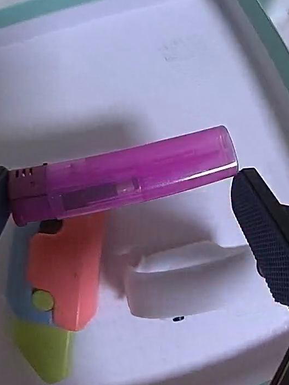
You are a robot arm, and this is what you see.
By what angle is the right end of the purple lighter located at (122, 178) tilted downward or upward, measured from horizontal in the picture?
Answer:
13 degrees up.
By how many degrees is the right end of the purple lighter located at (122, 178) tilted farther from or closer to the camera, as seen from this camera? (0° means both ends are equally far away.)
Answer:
3 degrees farther.
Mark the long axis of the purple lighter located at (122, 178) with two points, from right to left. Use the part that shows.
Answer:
(234, 148) and (9, 200)
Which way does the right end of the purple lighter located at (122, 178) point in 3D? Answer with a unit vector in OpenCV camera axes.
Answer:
[0.97, -0.24, 0.11]
